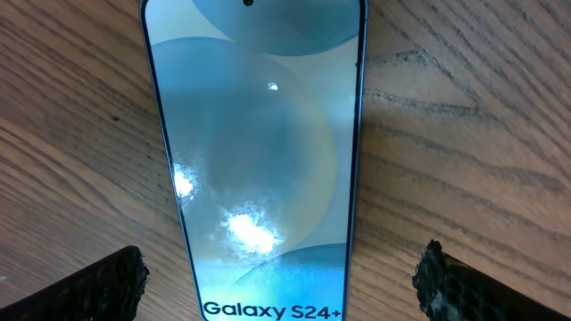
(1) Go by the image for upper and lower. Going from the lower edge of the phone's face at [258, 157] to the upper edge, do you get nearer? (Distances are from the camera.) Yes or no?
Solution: Yes.
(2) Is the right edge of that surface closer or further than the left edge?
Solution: Closer.
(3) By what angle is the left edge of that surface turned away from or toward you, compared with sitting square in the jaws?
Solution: Away by 4°.
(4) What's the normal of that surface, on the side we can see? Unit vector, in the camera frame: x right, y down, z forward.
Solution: [-0.07, 0.39, -0.92]
